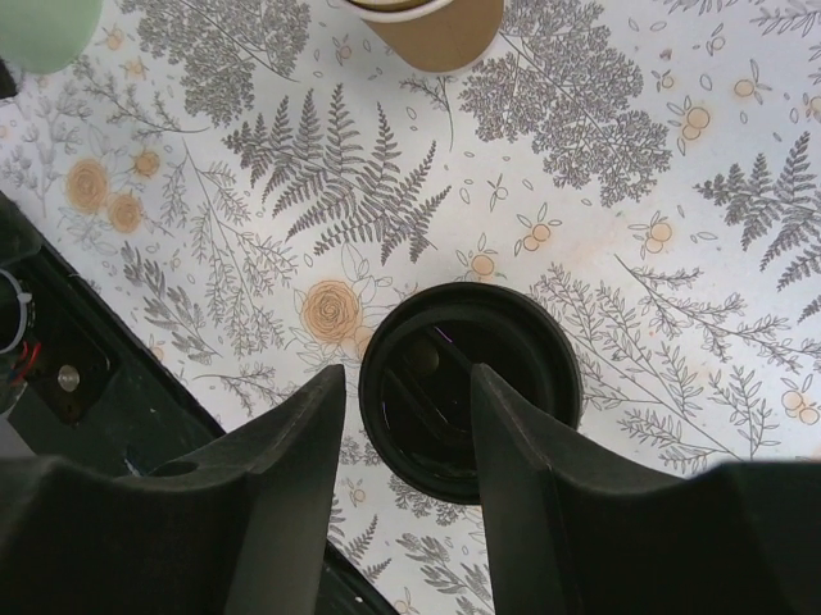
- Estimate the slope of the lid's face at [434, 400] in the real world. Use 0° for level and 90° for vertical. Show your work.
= Normal (right, down, forward): (-0.26, 0.09, -0.96)
Up: (-0.28, 0.03, -0.96)
Result: 4 degrees
